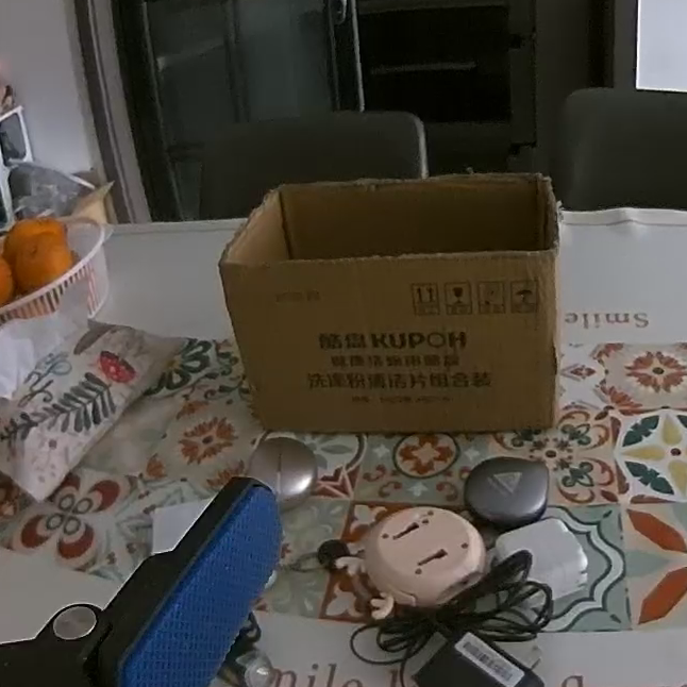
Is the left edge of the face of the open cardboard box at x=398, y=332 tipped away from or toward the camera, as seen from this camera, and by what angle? Away by 9°.
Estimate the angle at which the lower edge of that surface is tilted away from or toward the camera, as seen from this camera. Away by 35°.
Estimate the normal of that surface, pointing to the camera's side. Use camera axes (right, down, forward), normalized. [-0.19, 0.59, -0.79]
